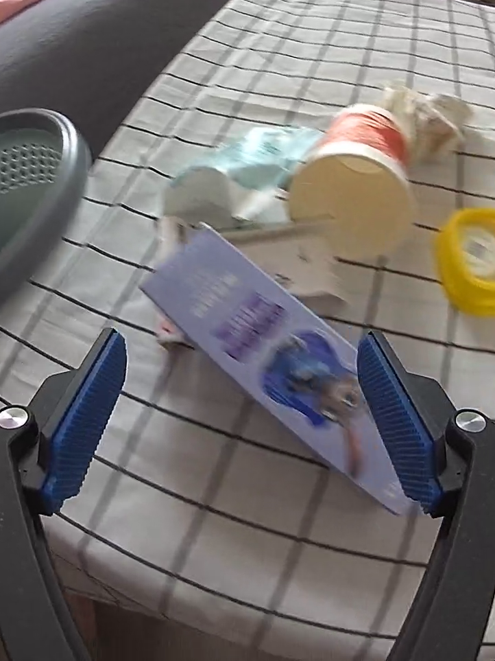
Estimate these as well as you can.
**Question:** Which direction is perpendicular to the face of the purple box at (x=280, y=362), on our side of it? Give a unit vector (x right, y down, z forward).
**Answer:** (-0.06, -0.23, -0.97)

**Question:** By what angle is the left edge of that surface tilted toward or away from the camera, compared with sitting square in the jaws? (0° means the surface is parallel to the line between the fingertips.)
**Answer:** away by 4°

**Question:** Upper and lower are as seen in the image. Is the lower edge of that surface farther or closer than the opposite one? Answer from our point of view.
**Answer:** closer

